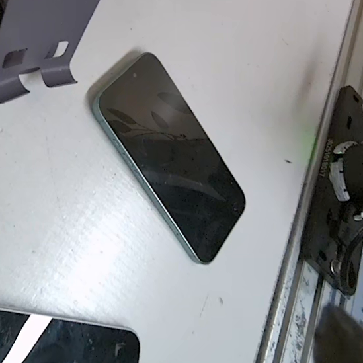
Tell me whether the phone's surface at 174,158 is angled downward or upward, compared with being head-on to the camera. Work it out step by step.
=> Normal (right, down, forward): (0.64, -0.08, -0.77)
Result: upward
